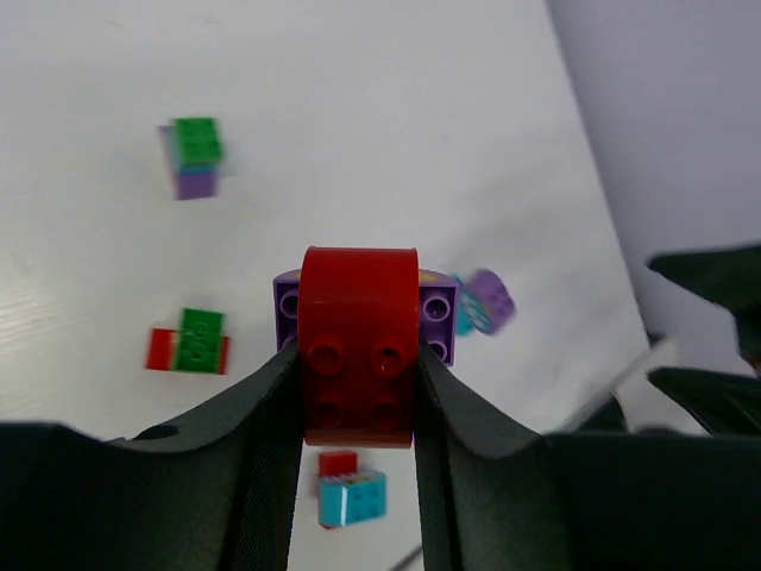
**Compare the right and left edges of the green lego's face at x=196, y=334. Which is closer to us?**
left

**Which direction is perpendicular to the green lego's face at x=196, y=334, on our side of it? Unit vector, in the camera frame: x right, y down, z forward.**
[0.52, -0.13, -0.84]

